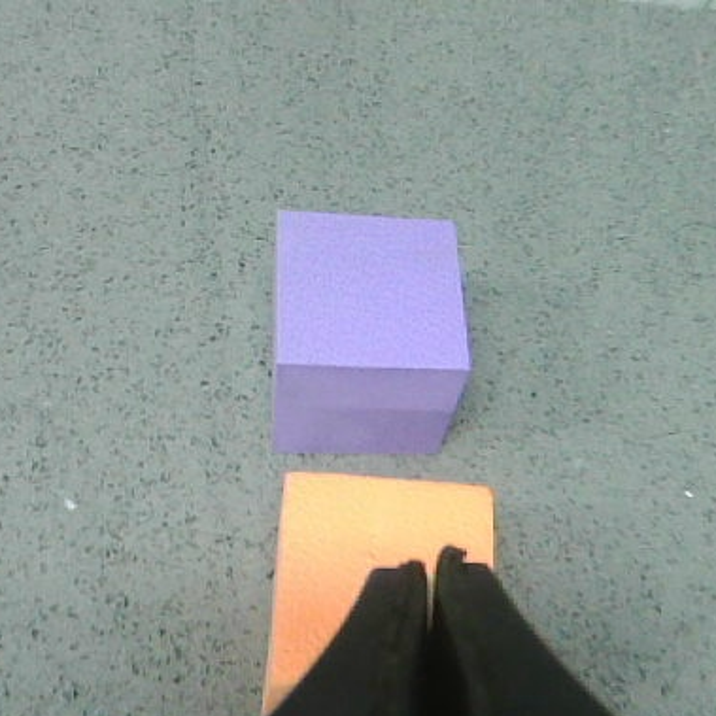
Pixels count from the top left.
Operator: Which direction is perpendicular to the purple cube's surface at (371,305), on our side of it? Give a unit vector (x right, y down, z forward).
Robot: [0.09, -0.54, -0.84]
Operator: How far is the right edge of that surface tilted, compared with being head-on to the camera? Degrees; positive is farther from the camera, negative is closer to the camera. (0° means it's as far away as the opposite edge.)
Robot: 7
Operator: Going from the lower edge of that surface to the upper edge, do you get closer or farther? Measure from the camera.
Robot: farther
